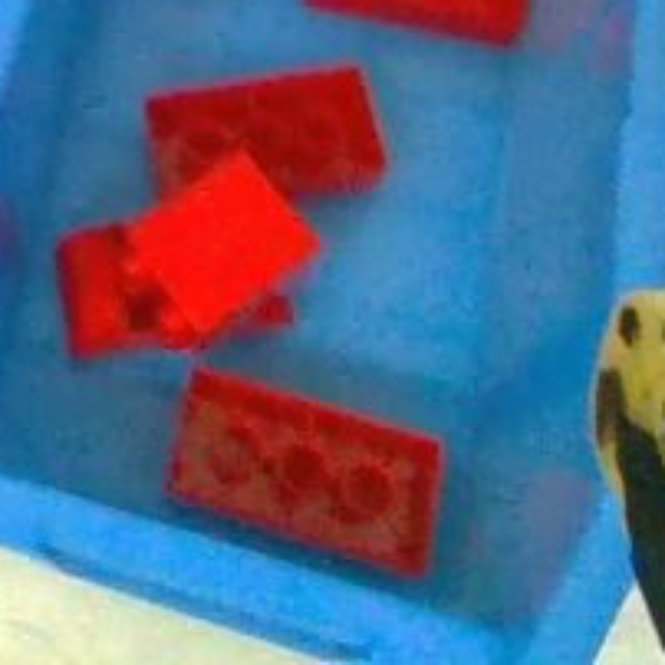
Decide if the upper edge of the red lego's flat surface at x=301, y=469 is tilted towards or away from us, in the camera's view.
Away from us
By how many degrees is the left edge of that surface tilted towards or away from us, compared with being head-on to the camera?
4 deg towards us
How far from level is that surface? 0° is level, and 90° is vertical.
6 deg
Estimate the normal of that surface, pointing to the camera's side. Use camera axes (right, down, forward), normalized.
(0.09, -0.24, -0.97)
